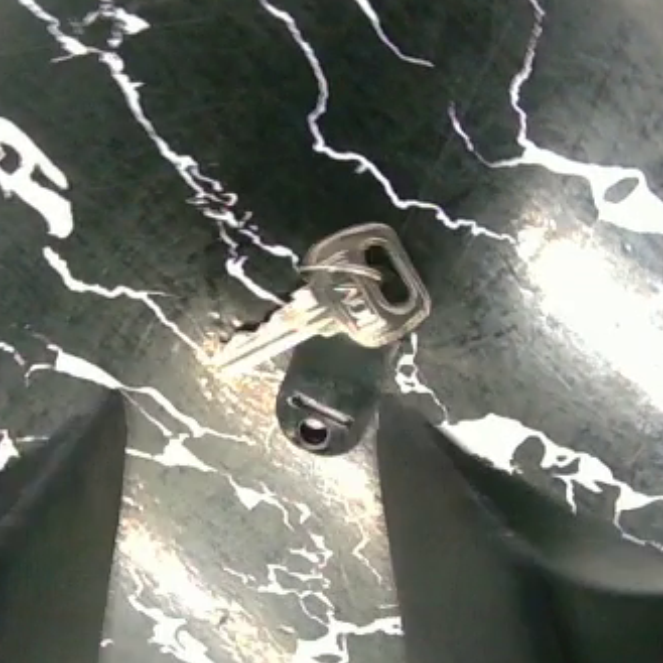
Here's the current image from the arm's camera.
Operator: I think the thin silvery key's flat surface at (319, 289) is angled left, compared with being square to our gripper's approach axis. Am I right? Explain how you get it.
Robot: Normal (right, down, forward): x=-0.14, y=0.34, z=-0.93
Fingers: x=-0.06, y=-0.78, z=0.62
Result: Yep
